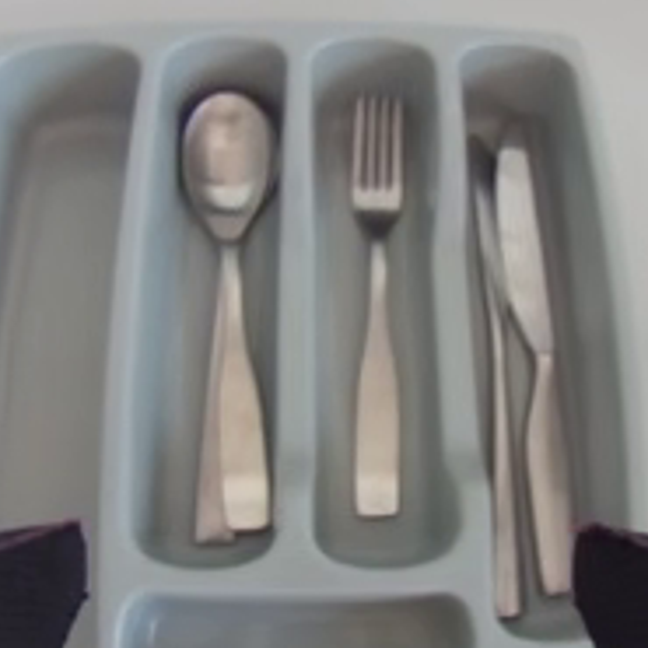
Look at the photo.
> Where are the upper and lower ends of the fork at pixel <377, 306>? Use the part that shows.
<377, 96> and <376, 516>
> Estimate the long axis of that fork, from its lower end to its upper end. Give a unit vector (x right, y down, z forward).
[0.02, -0.96, 0.29]
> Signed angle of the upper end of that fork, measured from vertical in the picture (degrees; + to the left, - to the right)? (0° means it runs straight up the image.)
0
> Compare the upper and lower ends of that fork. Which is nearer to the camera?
the lower end
